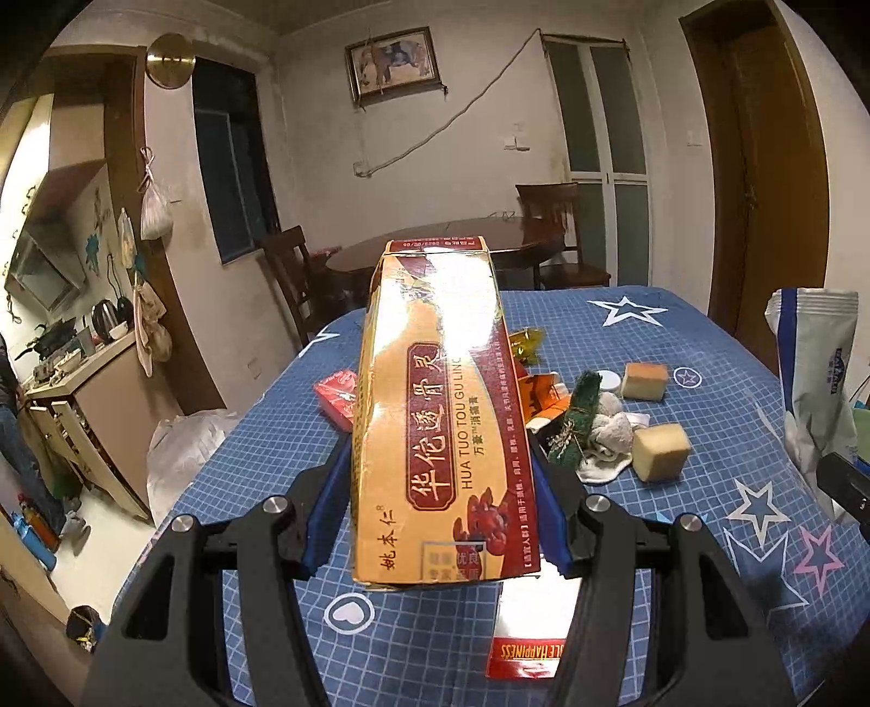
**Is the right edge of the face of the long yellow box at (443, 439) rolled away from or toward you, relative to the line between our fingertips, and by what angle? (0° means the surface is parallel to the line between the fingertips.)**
3 degrees away.

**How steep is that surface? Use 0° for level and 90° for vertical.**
27 degrees.

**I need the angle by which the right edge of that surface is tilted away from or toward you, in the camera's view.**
5 degrees away.

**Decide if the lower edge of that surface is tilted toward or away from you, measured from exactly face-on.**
Toward.

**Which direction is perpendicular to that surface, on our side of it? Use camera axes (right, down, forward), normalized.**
x=0.06, y=-0.62, z=-0.78

